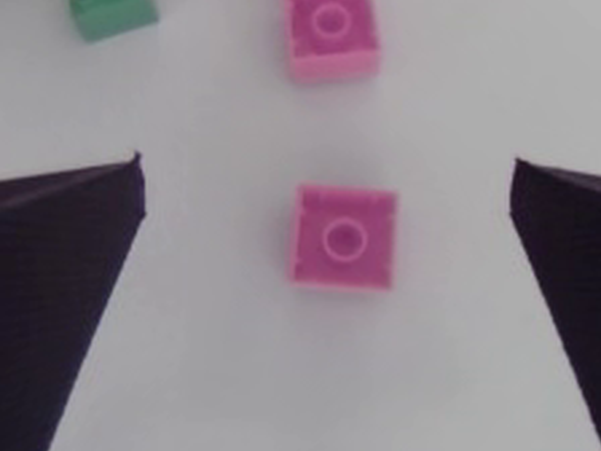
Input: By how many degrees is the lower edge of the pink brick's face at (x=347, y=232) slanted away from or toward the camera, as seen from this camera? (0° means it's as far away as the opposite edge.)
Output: 11 degrees toward the camera
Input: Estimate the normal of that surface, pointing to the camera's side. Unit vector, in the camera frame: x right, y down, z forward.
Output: x=-0.11, y=-0.20, z=-0.97
